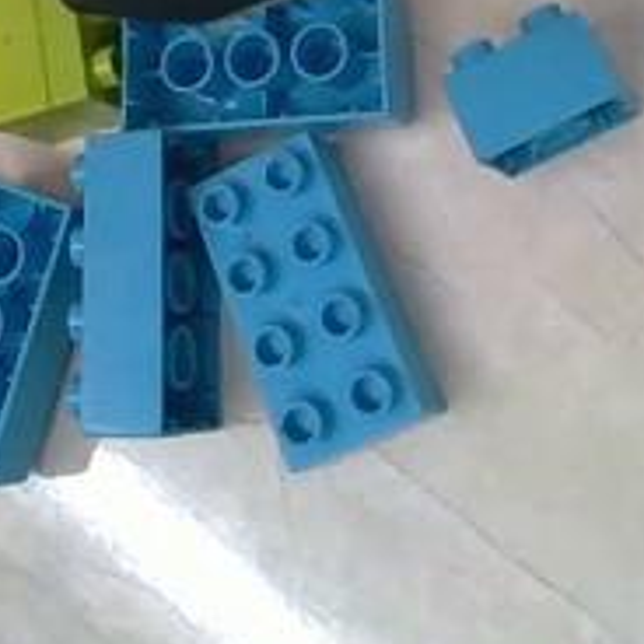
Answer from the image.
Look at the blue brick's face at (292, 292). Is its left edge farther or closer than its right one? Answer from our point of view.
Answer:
farther
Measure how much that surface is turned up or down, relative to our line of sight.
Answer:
up by 3 degrees
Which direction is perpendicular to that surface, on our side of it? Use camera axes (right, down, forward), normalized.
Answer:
x=-0.32, y=-0.02, z=-0.95
